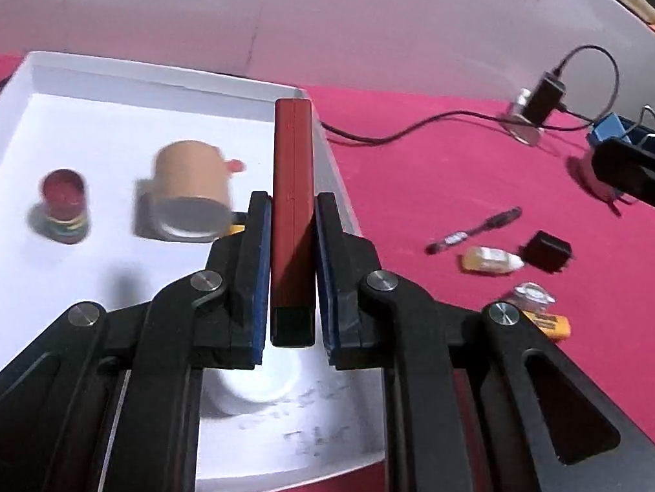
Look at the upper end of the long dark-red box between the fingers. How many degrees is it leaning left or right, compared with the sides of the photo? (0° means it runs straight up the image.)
0 degrees

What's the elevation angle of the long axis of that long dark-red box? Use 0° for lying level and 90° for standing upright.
18 degrees

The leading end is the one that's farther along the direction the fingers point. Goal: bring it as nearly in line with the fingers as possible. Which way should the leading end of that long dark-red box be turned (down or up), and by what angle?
Turn it down by 40 degrees

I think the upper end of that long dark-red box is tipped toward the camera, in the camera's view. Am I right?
No

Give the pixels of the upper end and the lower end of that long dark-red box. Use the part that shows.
column 293, row 98 and column 293, row 347

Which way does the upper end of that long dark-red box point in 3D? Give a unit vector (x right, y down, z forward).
x=-0.04, y=-0.96, z=0.27

